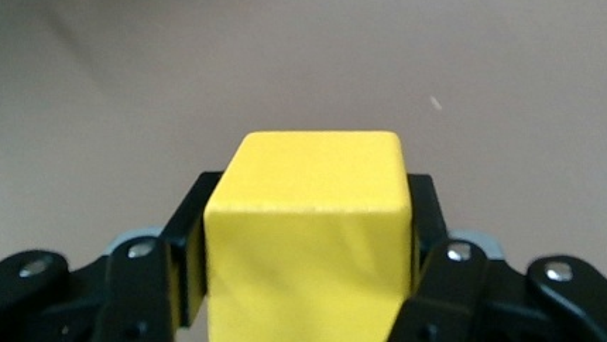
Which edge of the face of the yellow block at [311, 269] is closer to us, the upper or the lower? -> Upper.
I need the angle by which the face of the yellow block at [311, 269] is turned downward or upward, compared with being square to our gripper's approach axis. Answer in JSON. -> {"direction": "none", "degrees": 0}
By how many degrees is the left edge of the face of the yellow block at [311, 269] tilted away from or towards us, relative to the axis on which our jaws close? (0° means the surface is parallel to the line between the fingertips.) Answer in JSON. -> {"direction": "towards", "degrees": 1}
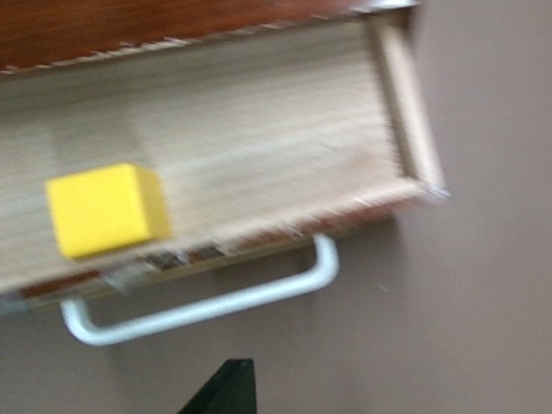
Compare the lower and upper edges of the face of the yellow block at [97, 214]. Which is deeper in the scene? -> Upper.
